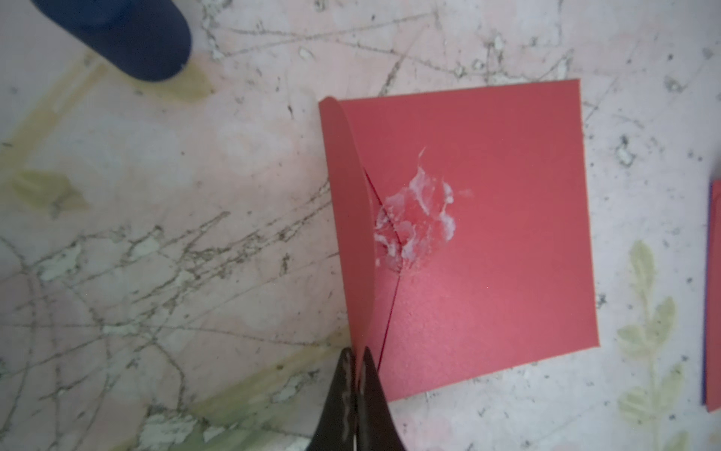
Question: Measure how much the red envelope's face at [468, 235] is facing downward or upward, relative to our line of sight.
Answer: Down by 8 deg.

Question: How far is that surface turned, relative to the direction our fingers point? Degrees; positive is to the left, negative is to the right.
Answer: -10

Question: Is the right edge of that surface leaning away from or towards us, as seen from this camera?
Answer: Away.

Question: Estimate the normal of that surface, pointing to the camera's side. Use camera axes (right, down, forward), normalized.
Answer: (0.18, 0.08, -0.98)

